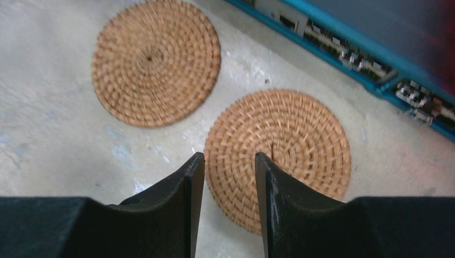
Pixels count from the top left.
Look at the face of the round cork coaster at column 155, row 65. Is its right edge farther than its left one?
No

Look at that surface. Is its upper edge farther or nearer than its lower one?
Farther

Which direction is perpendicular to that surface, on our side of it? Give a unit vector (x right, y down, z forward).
x=-0.14, y=-0.15, z=-0.98

